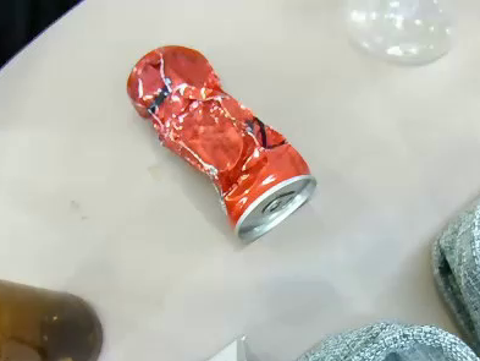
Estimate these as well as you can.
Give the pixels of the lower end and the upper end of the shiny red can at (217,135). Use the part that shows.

(287,218) and (144,55)

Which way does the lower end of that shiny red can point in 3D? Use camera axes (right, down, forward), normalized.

(0.57, 0.69, -0.44)

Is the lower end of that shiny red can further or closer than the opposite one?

Closer

